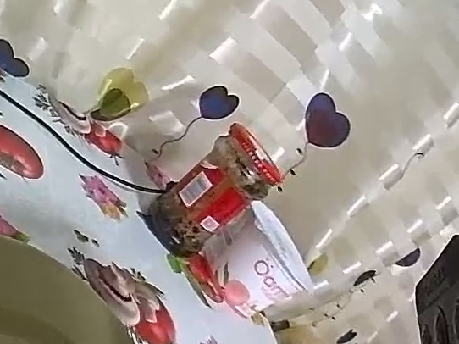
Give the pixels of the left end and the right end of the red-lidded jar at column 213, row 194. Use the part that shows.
column 160, row 240 and column 263, row 148
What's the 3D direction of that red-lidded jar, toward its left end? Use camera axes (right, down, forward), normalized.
(-0.75, 0.64, 0.18)
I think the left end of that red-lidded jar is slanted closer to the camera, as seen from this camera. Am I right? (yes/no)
No.
